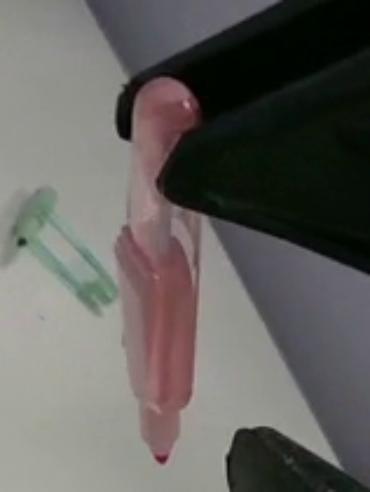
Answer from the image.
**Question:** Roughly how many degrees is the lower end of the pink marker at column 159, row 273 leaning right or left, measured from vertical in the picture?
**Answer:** right by 3°

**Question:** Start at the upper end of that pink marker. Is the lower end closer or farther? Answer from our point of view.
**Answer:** farther

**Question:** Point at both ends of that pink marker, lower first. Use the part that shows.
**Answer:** column 168, row 462 and column 149, row 78

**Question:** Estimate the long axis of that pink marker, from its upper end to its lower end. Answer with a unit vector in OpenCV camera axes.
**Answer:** (0.03, 0.88, 0.47)

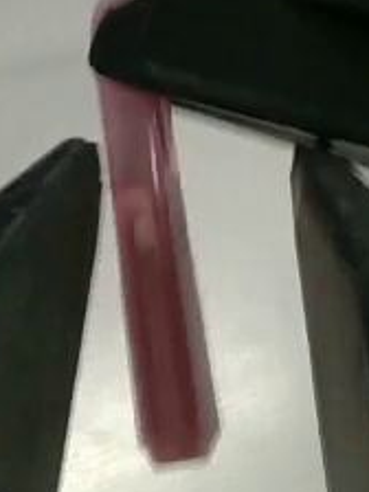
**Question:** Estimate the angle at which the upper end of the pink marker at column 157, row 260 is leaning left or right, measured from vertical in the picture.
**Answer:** left by 8°

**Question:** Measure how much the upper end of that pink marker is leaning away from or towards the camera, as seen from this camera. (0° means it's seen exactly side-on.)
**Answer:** towards by 1°

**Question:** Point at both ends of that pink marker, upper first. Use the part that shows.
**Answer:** column 131, row 75 and column 186, row 461

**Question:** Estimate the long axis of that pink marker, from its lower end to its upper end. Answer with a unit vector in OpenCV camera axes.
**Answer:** (-0.15, -0.99, -0.01)

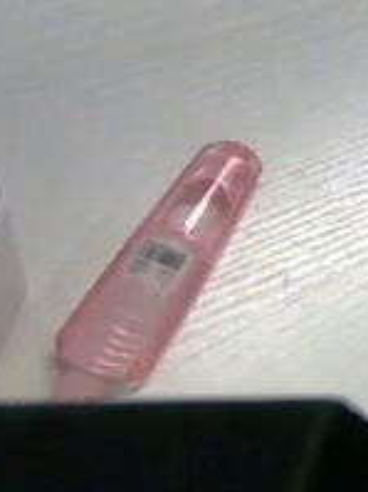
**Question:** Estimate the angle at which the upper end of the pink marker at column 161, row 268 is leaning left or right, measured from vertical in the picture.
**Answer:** right by 33°

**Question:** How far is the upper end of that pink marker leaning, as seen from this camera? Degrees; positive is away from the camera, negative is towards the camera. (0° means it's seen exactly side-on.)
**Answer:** 20

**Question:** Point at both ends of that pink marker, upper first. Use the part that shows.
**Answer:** column 242, row 145 and column 71, row 405

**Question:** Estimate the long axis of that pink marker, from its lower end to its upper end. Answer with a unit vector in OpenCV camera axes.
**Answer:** (0.45, -0.82, 0.35)

